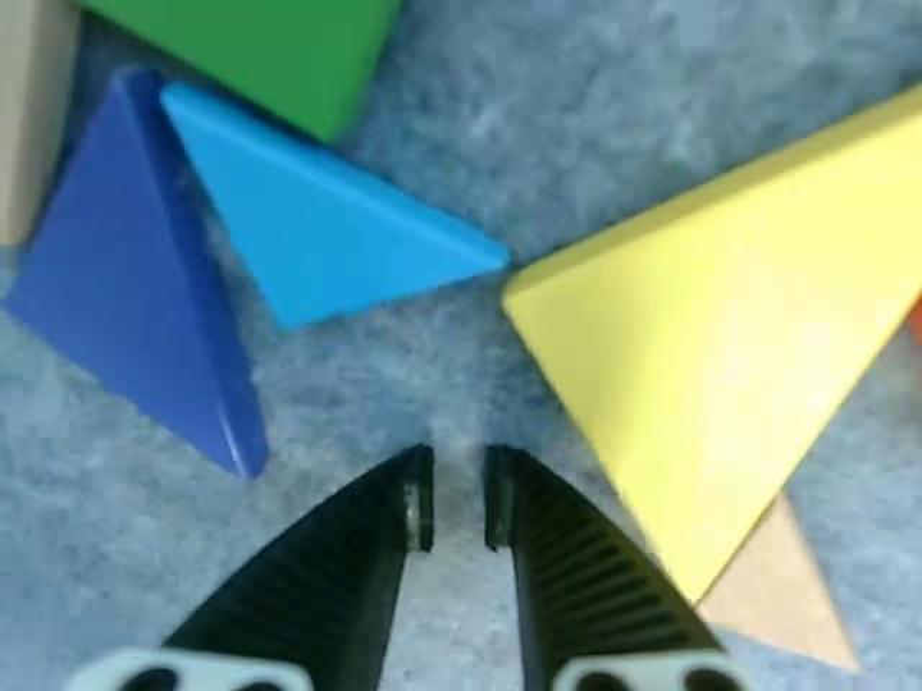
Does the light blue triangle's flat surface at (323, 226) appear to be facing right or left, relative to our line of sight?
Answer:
Left.
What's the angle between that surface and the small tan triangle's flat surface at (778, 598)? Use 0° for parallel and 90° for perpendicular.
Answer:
3°.
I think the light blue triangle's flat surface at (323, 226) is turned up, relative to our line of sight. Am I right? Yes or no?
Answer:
No.
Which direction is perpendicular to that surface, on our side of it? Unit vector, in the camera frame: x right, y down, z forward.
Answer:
(-0.17, 0.57, -0.80)
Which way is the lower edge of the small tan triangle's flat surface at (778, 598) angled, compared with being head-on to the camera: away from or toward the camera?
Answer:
Away.
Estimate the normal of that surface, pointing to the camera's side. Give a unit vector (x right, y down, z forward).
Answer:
(-0.16, 0.53, -0.83)
